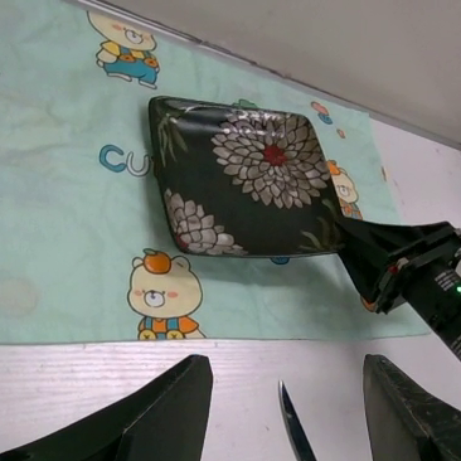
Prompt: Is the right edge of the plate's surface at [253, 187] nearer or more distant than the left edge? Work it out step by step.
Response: Normal (right, down, forward): x=0.23, y=-0.56, z=-0.79
Result: More distant

